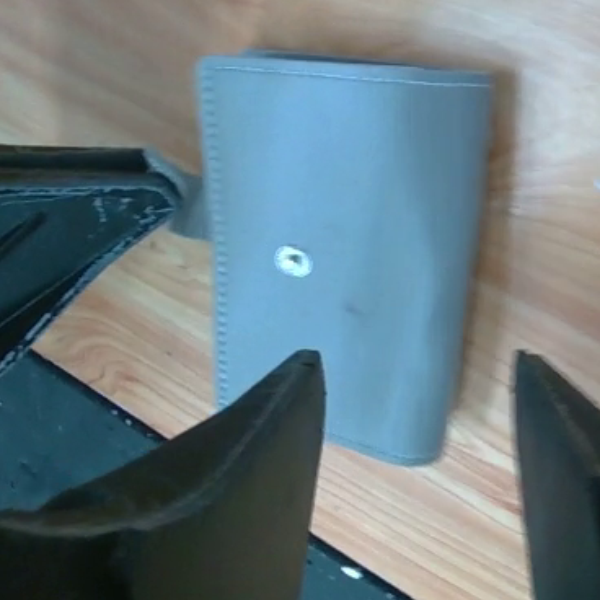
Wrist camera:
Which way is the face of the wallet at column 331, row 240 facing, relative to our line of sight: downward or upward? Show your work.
Normal (right, down, forward): (-0.44, 0.34, -0.83)
Result: downward
